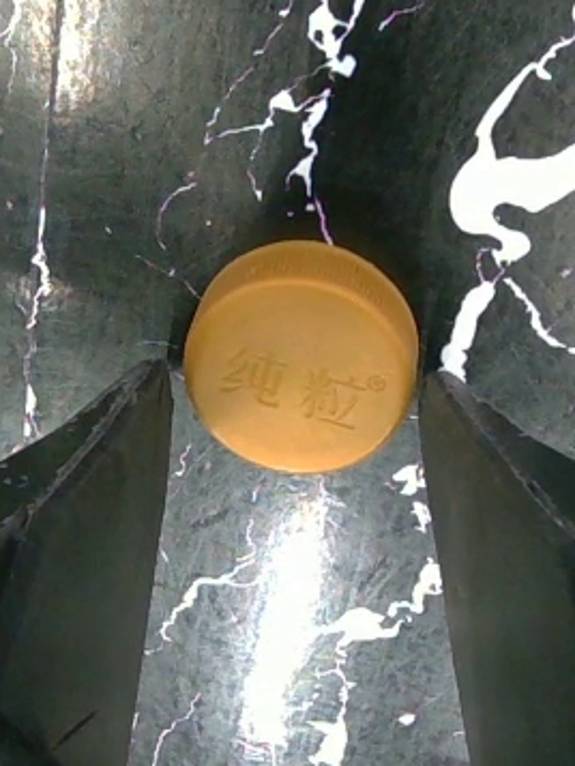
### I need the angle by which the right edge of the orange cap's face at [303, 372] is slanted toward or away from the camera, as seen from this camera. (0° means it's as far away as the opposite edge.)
8 deg toward the camera

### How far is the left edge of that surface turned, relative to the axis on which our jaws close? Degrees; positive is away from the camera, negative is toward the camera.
7

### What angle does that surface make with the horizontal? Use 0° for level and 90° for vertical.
2 deg

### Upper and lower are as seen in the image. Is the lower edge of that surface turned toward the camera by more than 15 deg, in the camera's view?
nope

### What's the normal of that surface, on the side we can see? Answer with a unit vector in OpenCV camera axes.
(-0.13, 0.50, -0.86)

